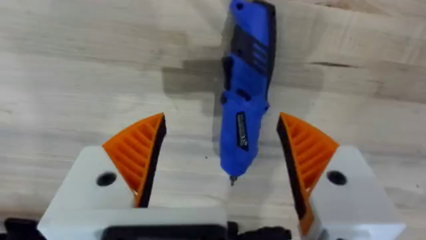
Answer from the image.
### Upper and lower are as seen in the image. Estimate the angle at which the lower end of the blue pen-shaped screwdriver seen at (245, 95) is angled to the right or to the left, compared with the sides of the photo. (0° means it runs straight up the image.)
8° to the left.

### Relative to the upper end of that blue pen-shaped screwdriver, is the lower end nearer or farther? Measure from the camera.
Farther.

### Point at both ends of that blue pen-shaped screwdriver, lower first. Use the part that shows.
(233, 183) and (258, 0)

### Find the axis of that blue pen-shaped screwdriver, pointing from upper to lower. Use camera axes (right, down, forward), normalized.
[-0.08, 0.91, 0.41]

